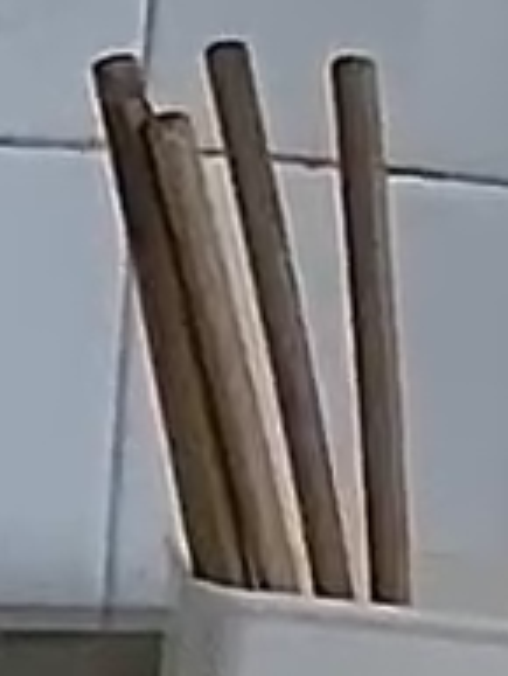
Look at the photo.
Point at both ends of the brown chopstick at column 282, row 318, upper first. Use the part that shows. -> column 222, row 38 and column 339, row 600
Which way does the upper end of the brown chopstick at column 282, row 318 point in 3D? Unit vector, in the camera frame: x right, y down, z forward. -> (-0.18, -0.87, -0.47)
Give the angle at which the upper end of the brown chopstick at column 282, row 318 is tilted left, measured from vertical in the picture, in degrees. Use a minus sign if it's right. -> 12
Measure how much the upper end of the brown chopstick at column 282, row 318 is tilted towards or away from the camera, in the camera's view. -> Towards by 28°
